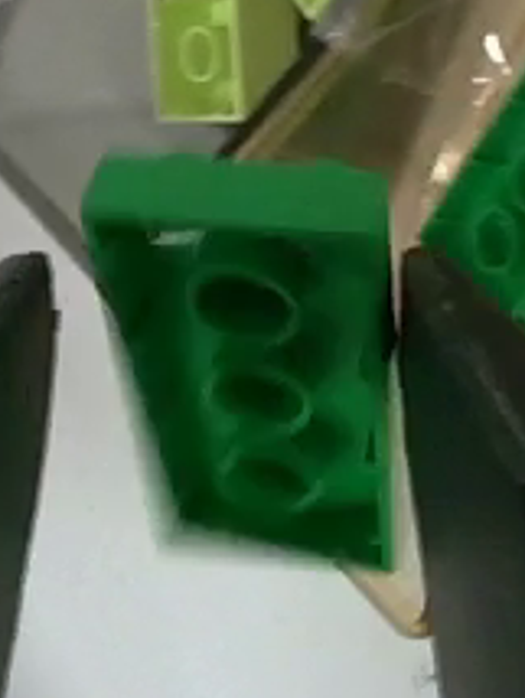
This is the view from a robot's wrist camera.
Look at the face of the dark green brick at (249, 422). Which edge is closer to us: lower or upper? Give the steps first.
Normal (right, down, forward): [-0.02, 0.71, -0.70]
Result: upper
